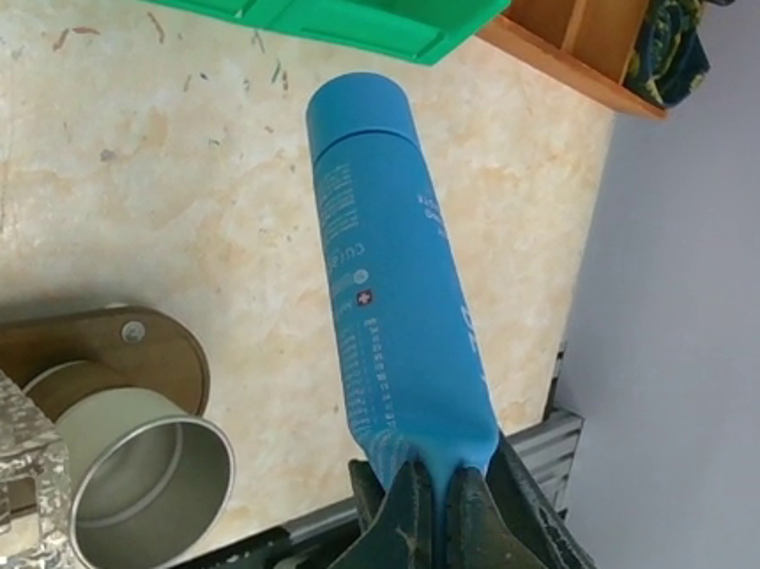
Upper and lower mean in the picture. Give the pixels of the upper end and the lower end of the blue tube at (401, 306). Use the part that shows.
(341, 76) and (458, 526)
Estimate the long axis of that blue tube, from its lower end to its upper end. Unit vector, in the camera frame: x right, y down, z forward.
x=-0.19, y=-0.79, z=0.59
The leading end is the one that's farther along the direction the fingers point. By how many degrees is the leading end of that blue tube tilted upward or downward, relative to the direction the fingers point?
10° up
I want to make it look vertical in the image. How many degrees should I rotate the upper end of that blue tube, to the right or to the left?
turn it 15° right
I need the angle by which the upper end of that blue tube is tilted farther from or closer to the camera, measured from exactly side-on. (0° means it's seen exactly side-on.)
38° farther
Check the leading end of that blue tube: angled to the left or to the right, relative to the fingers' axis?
left
